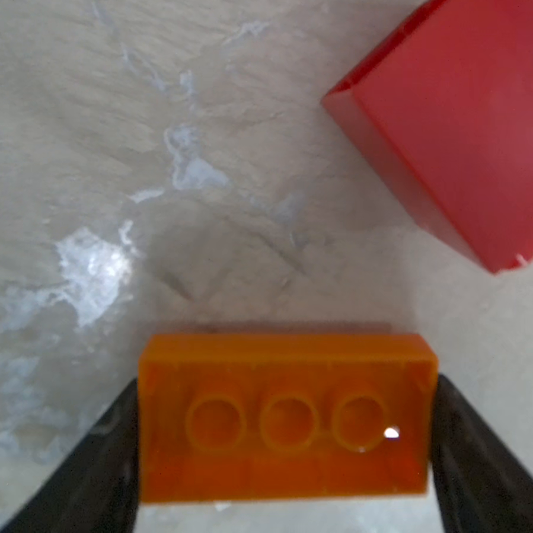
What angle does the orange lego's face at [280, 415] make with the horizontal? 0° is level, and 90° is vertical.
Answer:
5°.
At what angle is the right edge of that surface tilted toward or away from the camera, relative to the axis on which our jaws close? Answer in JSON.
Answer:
{"direction": "away", "degrees": 5}
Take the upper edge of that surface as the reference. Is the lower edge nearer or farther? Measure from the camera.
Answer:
Farther.
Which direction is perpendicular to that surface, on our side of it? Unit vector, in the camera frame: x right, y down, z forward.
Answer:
(0.05, 0.26, -0.96)
